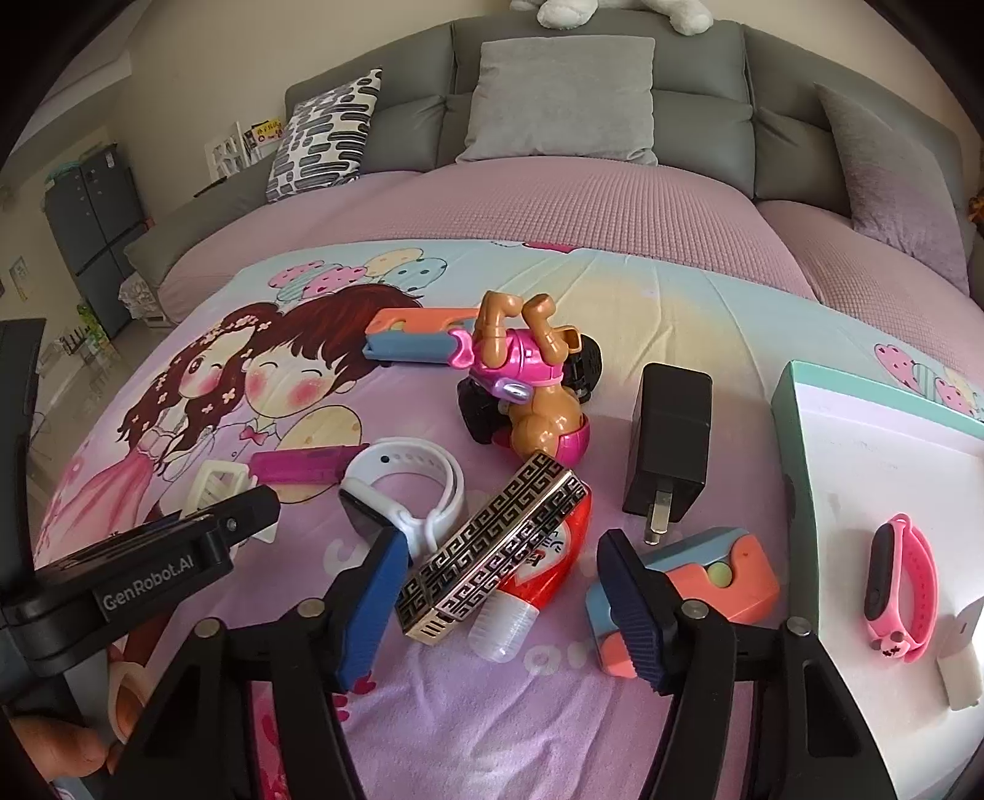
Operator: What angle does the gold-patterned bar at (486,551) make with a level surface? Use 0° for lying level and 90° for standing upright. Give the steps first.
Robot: Ends: left (400,629); right (569,468)
Axis, right to left (right, down, forward): (-0.71, 0.68, -0.16)
Up: (-0.13, -0.68, -0.72)
Result: 15°.
